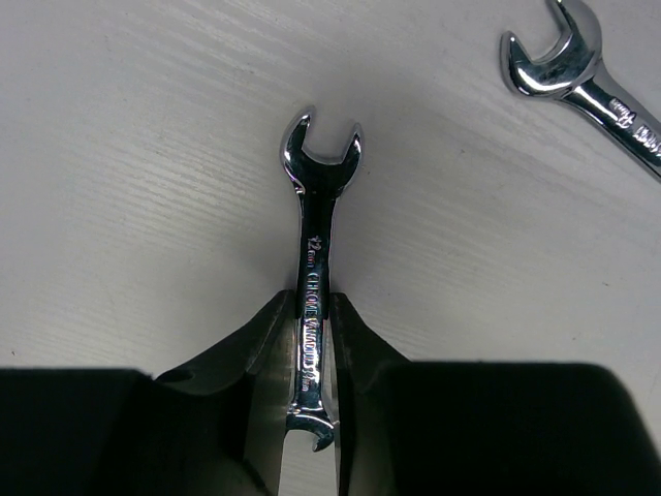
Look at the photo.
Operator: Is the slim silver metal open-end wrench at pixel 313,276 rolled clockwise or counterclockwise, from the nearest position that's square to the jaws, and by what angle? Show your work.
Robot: Ends: upper 321,108; lower 305,450
Axis, lower to upper (right, down, forward): x=0.06, y=-0.92, z=-0.40
Fingers: x=0.00, y=-0.76, z=0.65
Result: Clockwise by 3°
